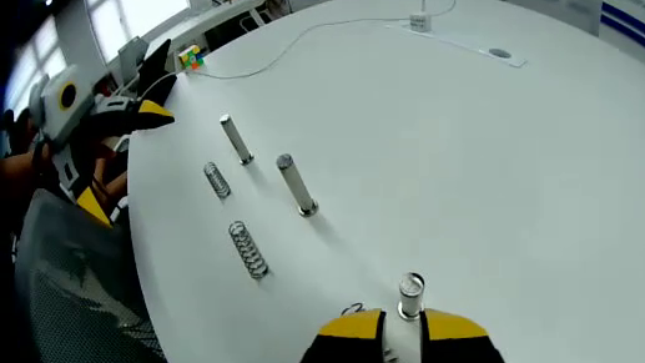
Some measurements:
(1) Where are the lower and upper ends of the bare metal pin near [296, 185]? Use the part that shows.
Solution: [312, 215] and [281, 155]
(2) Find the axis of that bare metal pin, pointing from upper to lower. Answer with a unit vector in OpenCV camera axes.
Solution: (0.25, 0.63, 0.74)
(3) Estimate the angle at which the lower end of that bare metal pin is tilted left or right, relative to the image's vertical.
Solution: 27 degrees right
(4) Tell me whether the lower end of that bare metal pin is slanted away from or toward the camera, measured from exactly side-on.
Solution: away from the camera
